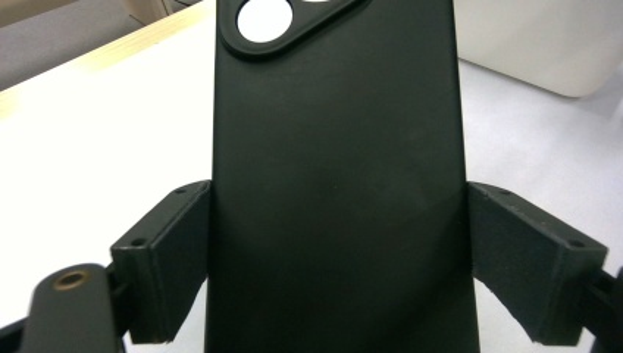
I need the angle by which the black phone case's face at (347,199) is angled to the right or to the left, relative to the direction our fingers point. Left by 2°
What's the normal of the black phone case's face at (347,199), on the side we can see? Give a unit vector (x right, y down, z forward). x=-0.02, y=-0.06, z=-1.00
